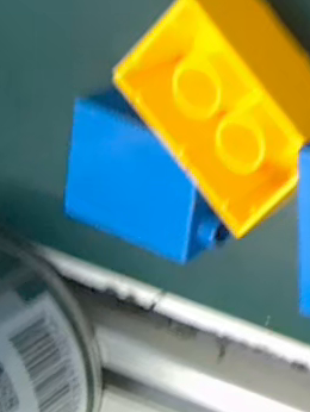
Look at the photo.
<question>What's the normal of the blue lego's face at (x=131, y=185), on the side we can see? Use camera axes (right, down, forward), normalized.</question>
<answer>(-0.66, 0.37, -0.66)</answer>
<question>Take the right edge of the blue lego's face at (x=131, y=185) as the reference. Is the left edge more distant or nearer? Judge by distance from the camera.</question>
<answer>more distant</answer>
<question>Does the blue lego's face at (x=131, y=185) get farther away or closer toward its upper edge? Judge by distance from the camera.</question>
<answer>closer</answer>
